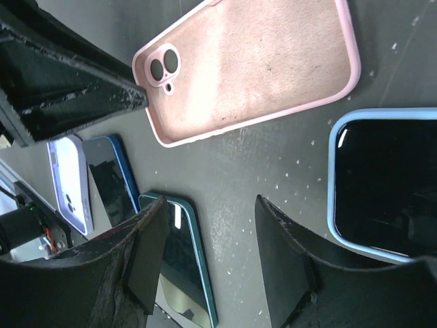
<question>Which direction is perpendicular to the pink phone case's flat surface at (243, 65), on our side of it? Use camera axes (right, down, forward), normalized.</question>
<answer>x=-0.59, y=0.30, z=-0.75</answer>
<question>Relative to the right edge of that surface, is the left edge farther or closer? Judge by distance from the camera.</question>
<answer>Farther</answer>
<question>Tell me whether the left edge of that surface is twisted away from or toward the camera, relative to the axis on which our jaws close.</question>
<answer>Away</answer>
